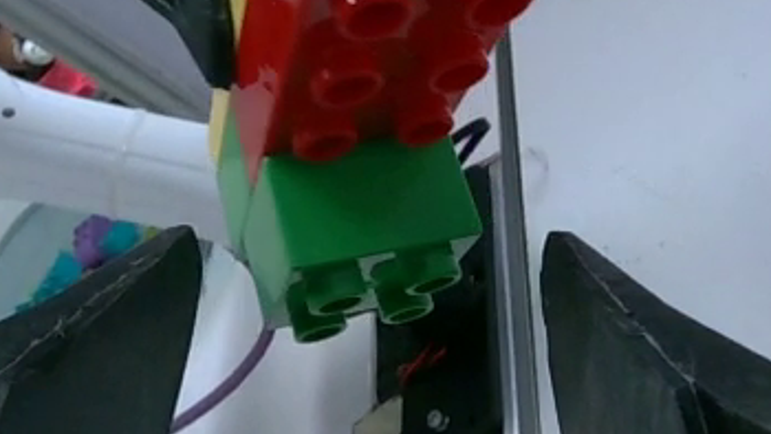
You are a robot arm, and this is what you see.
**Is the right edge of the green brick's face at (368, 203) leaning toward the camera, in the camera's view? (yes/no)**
No

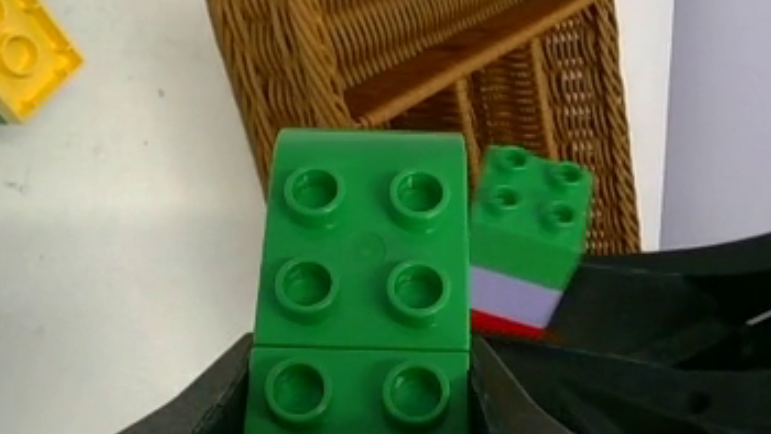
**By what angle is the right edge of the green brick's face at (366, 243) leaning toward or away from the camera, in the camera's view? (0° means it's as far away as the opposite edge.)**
Toward by 1 degree

